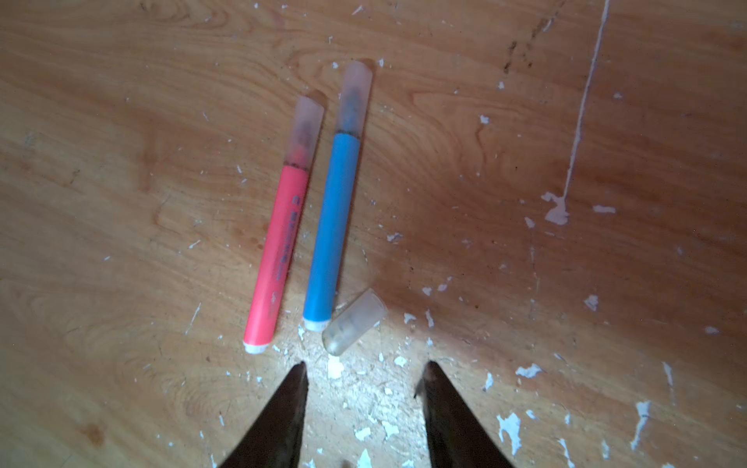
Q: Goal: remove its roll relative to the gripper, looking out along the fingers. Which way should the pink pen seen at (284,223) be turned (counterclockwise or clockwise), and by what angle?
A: Turn it 15 degrees counterclockwise
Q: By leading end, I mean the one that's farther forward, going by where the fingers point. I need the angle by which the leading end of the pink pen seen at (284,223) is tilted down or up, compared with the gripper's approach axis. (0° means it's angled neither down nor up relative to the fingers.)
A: 64 degrees up
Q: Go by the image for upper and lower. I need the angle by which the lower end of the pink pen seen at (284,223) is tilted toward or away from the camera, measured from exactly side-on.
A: 5 degrees away
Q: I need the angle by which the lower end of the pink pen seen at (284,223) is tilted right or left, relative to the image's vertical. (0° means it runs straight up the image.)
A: 13 degrees left
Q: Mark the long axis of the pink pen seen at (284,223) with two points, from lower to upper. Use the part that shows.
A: (254,353) and (312,99)
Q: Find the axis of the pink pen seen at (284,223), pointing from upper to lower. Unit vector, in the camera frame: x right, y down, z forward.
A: x=-0.24, y=0.97, z=0.03
